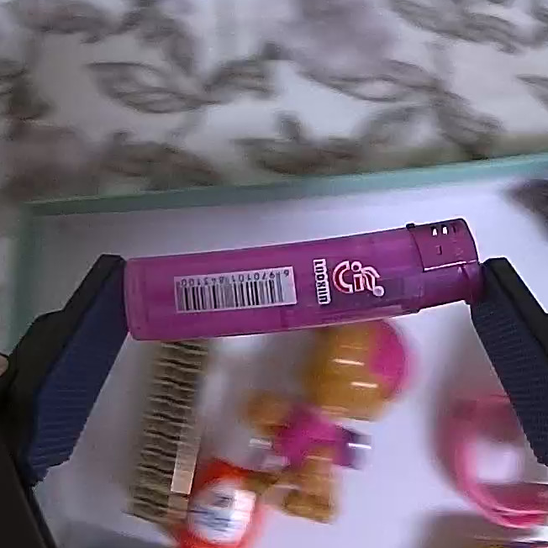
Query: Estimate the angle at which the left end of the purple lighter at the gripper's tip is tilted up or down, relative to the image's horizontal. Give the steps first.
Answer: Ends: left (125, 303); right (477, 255)
Result: 8 degrees down
